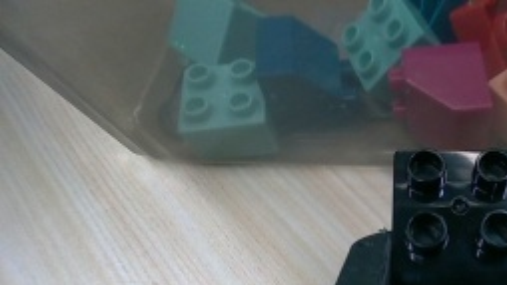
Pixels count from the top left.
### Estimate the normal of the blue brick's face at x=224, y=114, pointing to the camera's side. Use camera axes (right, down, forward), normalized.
[-0.17, 0.83, -0.53]

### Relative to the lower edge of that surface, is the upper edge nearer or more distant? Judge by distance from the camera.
Nearer

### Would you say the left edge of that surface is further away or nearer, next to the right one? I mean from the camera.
Further away

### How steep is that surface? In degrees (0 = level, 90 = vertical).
86 deg

